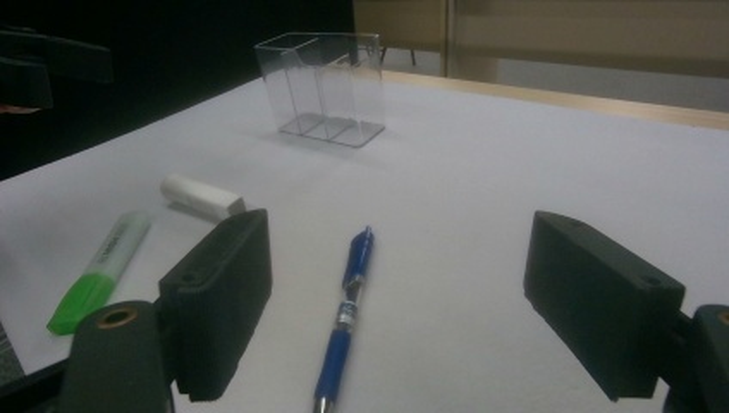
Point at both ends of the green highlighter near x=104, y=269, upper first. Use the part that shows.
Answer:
x=142, y=211 and x=60, y=335
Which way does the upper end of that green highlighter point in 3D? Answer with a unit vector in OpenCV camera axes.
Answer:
(-0.09, -0.58, 0.81)
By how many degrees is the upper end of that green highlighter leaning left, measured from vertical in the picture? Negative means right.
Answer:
-34
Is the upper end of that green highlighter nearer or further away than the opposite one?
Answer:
further away
